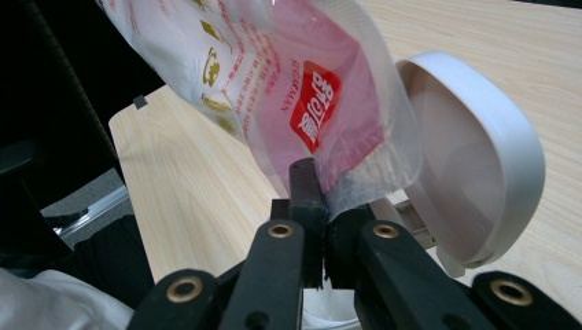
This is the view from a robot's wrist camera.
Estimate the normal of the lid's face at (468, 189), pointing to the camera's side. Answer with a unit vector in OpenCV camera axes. [-0.97, 0.22, 0.08]
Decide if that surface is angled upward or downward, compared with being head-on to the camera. Down.
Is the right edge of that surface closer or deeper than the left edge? Closer.
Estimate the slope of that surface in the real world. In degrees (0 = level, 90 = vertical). 86°.
